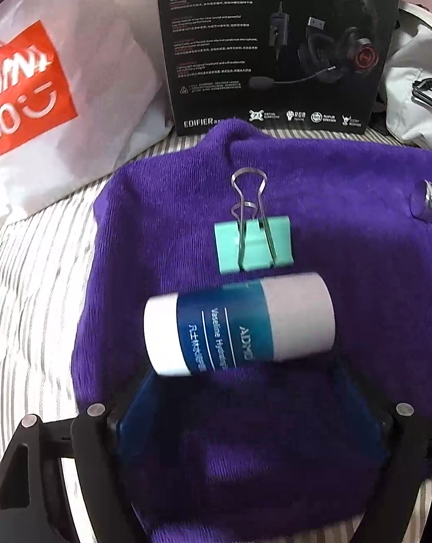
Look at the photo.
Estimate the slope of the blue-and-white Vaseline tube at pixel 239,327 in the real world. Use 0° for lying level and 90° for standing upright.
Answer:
1 degree
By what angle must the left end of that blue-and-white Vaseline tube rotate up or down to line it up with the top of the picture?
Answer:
turn it up by 8 degrees
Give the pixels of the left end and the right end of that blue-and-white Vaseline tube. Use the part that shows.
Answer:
144,339 and 334,311
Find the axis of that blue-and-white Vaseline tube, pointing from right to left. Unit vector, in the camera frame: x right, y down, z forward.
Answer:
(-0.99, 0.13, 0.02)
